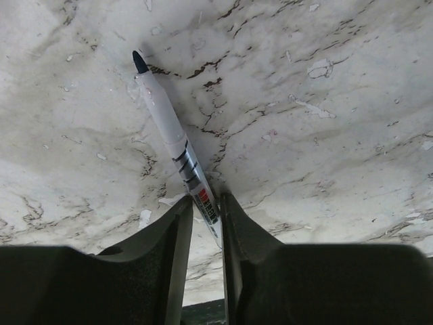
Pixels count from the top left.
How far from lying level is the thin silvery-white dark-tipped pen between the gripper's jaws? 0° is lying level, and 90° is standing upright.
2°
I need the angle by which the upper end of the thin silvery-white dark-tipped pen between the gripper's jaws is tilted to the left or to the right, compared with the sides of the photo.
left by 25°
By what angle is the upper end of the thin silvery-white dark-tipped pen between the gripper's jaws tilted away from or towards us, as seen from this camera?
towards by 45°
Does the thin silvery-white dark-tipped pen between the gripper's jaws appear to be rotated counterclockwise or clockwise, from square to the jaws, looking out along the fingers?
CCW
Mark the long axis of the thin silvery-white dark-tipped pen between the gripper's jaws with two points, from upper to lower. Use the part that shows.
(x=133, y=51) and (x=226, y=246)
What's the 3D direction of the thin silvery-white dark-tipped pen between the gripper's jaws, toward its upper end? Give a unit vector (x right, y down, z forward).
[-0.25, -0.69, -0.68]
